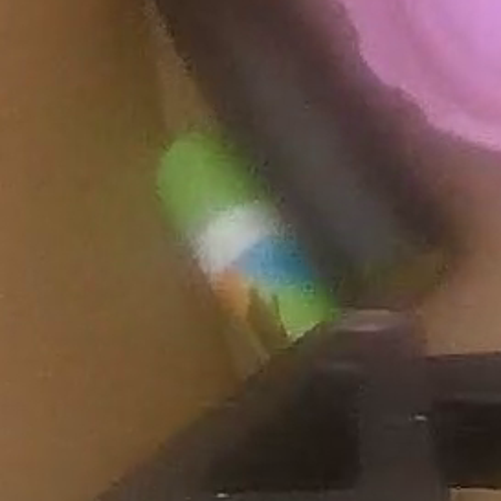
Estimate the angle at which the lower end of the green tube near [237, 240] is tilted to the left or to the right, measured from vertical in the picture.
to the right by 32°
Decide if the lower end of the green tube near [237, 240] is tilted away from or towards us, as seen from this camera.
towards us
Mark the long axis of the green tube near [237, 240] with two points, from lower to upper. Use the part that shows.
[302, 342] and [175, 135]
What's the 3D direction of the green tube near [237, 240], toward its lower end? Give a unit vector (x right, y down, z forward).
(0.52, 0.79, -0.31)
